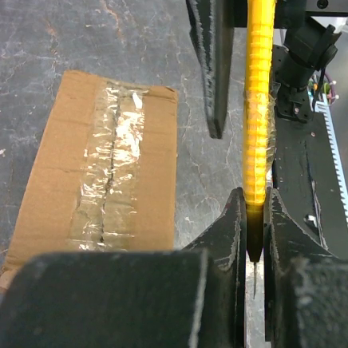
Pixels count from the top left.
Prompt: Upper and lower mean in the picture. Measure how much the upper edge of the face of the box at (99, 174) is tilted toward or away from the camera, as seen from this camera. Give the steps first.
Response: Normal (right, down, forward): [0.14, -0.49, -0.86]
Result: away by 29 degrees

